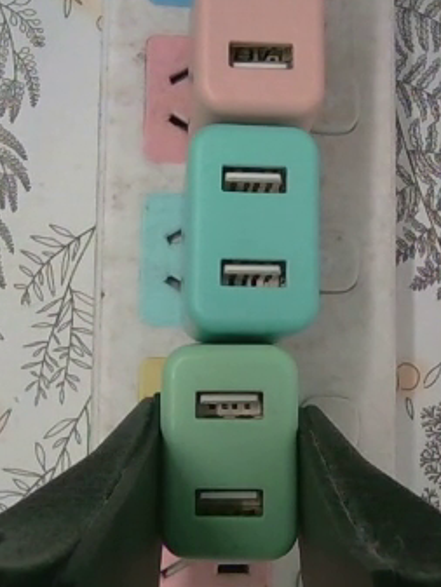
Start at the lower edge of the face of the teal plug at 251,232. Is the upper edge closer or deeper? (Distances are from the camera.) deeper
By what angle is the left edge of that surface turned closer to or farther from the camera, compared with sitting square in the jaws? closer by 5°
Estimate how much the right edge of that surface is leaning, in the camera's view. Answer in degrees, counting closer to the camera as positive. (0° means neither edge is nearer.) -6
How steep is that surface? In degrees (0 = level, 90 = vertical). 1°
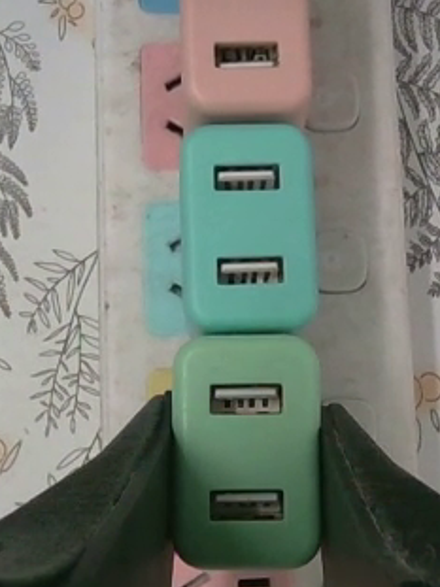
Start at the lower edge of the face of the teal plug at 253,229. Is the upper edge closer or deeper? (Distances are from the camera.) deeper
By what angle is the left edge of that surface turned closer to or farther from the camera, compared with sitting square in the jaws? closer by 3°
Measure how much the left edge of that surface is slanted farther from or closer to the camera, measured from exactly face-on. closer by 2°
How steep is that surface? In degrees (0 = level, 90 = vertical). 5°
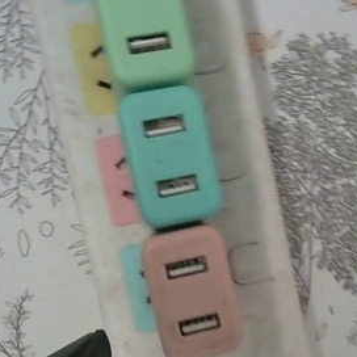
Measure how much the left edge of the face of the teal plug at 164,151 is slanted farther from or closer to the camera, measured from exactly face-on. closer by 2°
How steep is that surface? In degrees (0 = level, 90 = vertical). 2°
